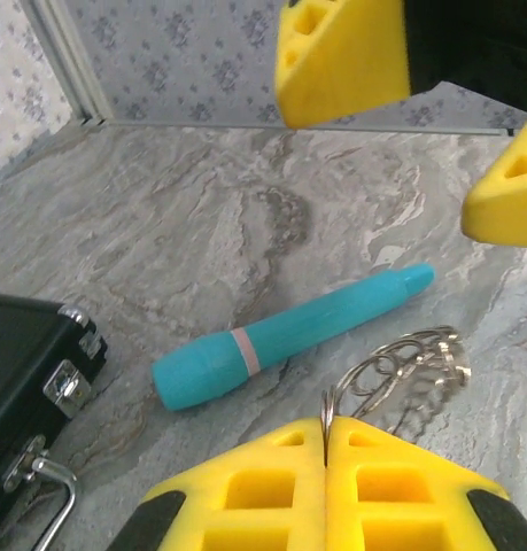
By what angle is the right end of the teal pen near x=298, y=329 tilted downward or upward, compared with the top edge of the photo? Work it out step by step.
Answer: Ends: right x=433, y=269; left x=157, y=392
Result: upward by 24 degrees
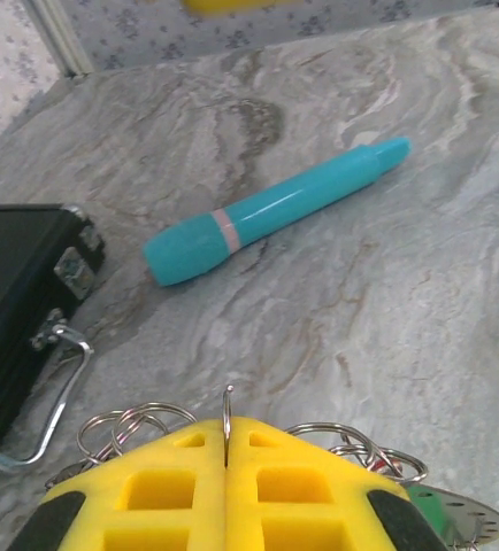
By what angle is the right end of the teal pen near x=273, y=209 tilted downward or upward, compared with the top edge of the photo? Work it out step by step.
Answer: Ends: right x=409, y=143; left x=150, y=268
Result: upward by 26 degrees
